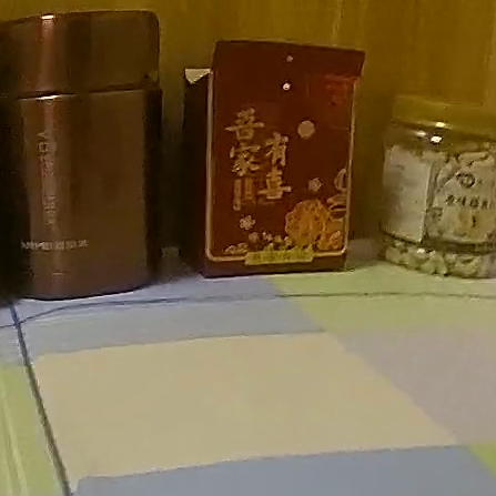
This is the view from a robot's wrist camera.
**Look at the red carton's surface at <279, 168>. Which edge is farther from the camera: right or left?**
the right edge

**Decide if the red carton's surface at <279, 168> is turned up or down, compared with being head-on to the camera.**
down

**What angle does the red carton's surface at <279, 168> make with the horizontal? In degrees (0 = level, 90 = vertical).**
90 deg

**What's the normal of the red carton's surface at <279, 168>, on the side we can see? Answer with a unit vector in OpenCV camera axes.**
(0.36, 0.23, -0.91)

